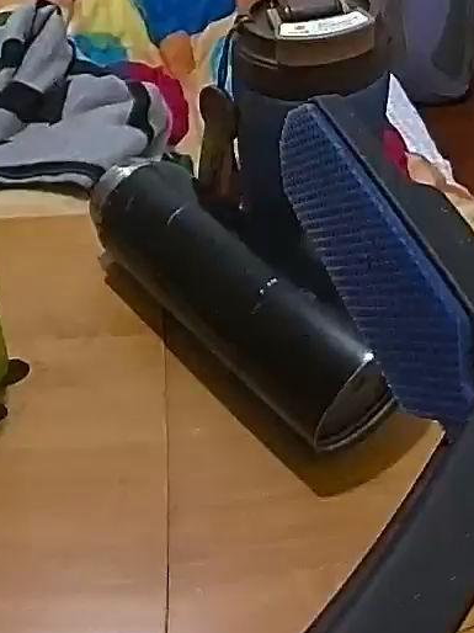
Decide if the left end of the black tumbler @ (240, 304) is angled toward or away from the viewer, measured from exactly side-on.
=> Away
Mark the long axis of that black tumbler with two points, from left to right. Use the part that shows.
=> (105, 174) and (375, 428)
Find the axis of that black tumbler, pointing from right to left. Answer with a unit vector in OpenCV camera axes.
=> (-0.56, -0.56, 0.61)
